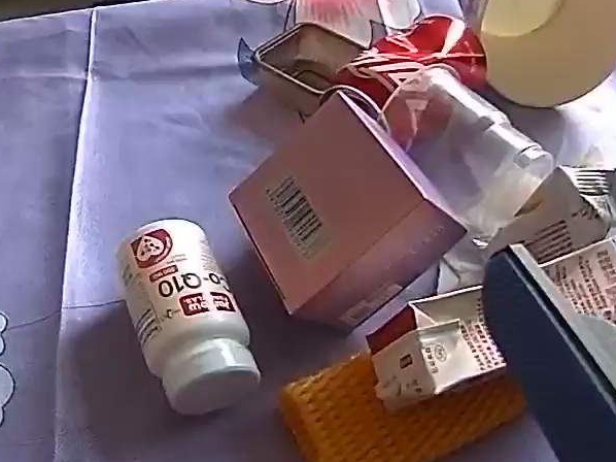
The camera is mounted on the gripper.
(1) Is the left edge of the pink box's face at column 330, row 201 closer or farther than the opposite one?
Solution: Farther
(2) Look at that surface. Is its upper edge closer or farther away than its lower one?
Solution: Farther away
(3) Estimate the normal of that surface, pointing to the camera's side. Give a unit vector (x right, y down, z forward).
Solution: (-0.52, -0.29, -0.80)
